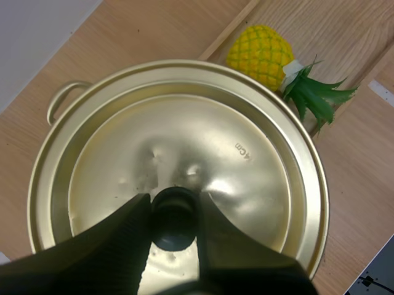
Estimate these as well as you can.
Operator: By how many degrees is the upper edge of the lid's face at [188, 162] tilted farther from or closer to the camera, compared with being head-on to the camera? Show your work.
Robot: Normal (right, down, forward): [-0.04, 0.02, -1.00]
Result: closer by 5 degrees
